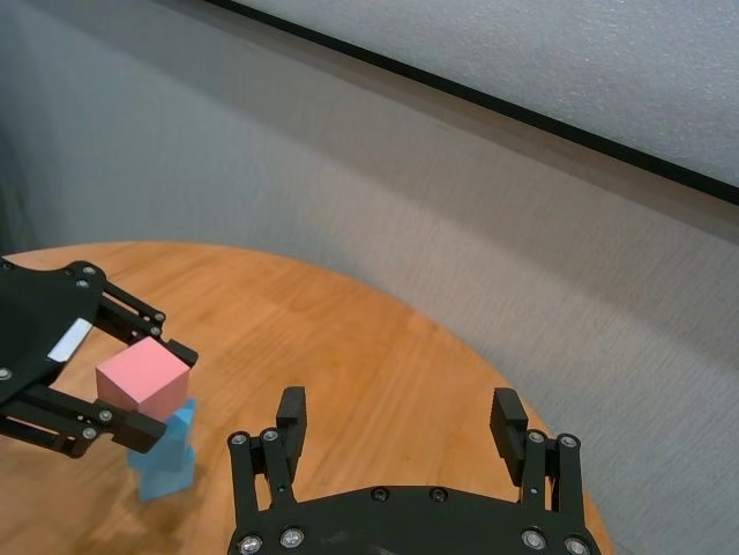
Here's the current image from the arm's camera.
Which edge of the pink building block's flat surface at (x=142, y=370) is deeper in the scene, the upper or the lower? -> upper
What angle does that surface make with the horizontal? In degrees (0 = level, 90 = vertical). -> 9 degrees
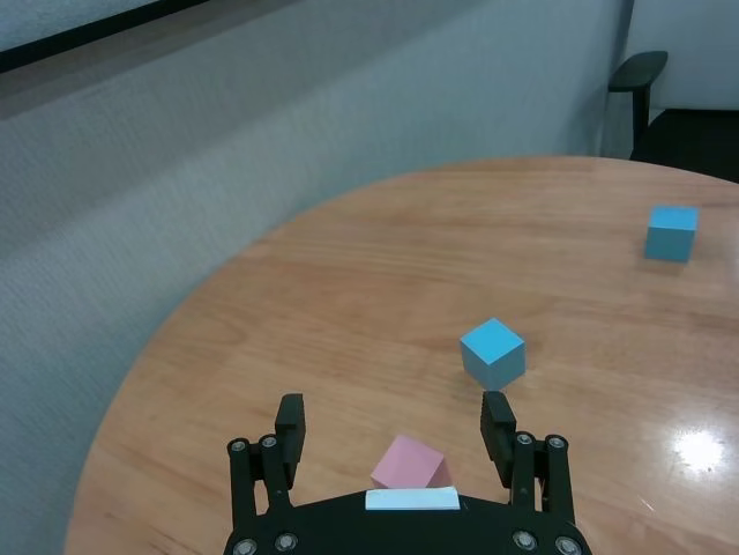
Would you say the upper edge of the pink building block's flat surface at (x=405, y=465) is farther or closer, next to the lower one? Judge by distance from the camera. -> farther
